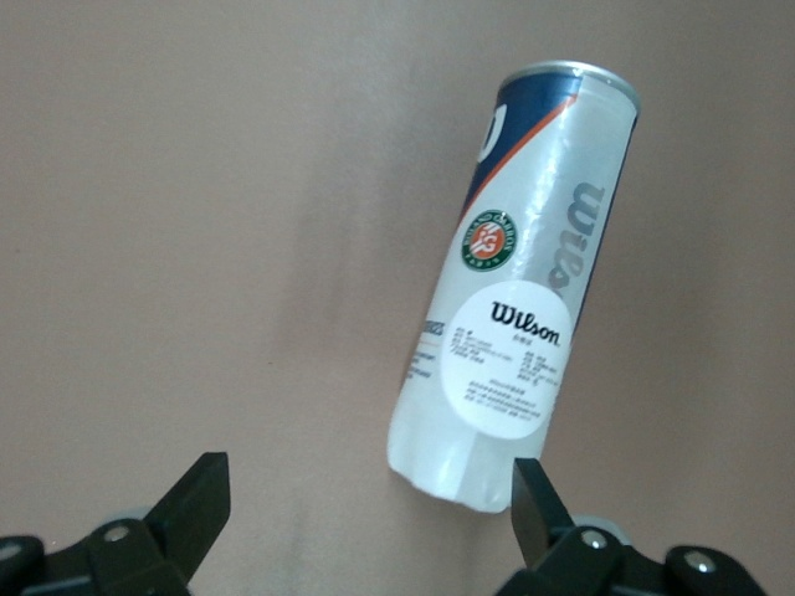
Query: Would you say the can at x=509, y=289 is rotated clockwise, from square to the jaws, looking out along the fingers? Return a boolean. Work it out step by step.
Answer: Ends: upper x=576, y=61; lower x=445, y=500
Axis, lower to upper (right, down, forward): x=0.30, y=-0.95, z=0.08
Fingers: x=0.01, y=-0.08, z=1.00
Result: True
